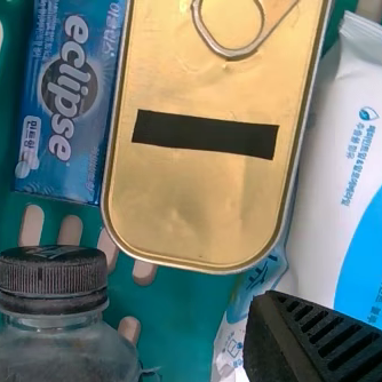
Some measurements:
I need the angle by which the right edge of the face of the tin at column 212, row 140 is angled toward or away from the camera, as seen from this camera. 4° away
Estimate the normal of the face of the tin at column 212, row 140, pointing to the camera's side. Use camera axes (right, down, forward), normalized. [0.03, 0.01, -1.00]
